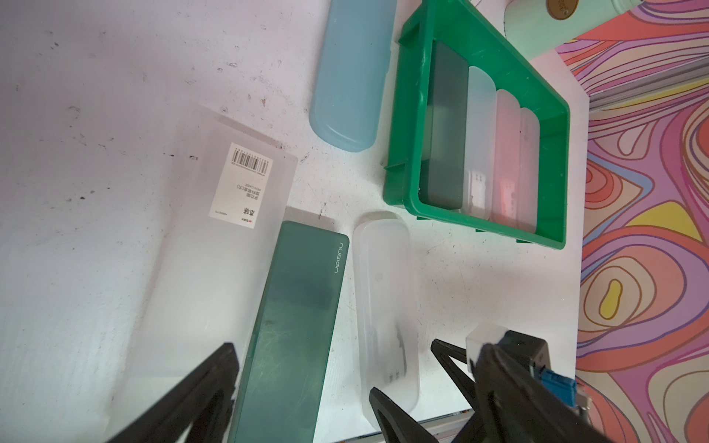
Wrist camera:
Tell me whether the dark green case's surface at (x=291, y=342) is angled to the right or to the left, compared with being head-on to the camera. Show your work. Normal (right, down, forward): (0.50, 0.00, -0.87)
Result: Right.
